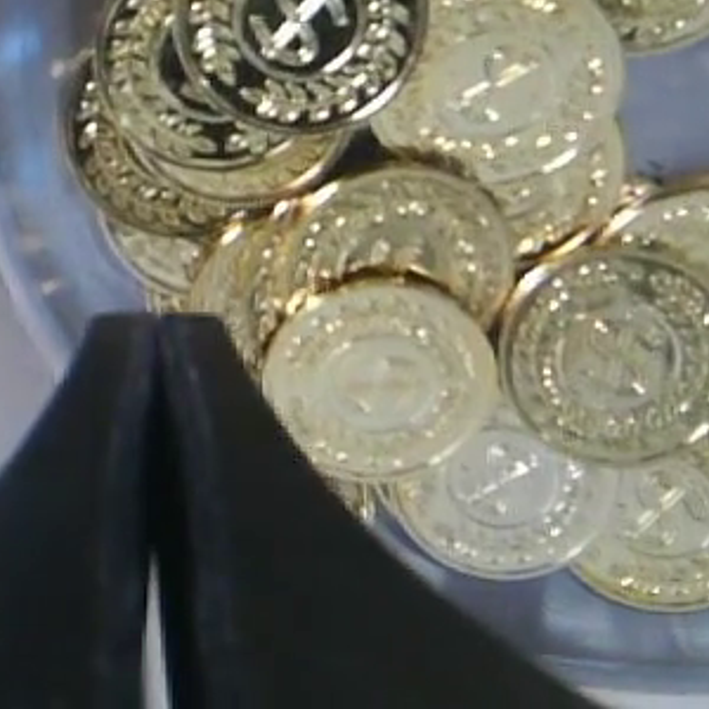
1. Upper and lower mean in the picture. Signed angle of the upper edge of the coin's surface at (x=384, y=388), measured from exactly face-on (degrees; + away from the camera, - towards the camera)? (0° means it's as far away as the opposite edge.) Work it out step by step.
Normal (right, down, forward): x=0.09, y=0.44, z=-0.89
Result: -28
